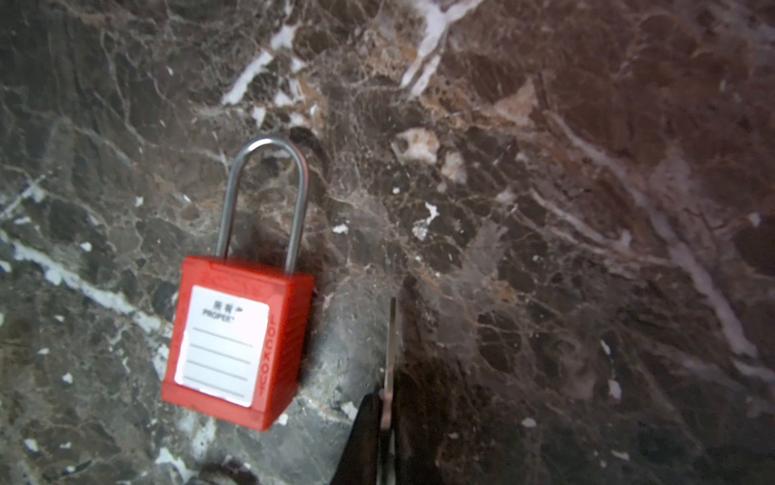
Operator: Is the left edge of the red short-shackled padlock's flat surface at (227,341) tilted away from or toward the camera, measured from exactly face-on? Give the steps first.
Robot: Normal (right, down, forward): (-0.11, -0.03, -0.99)
Result: away
